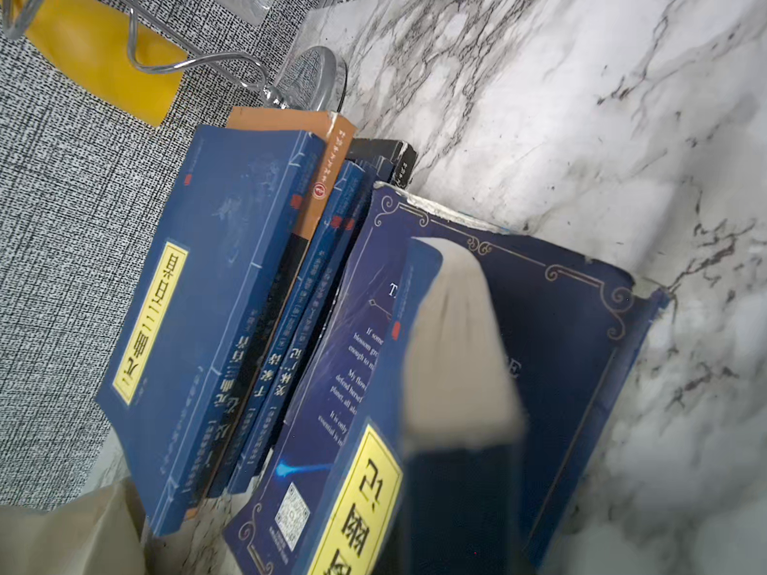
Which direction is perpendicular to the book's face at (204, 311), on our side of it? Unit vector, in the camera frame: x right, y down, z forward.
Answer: x=-0.64, y=-0.23, z=-0.73
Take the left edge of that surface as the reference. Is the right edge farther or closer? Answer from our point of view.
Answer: Closer
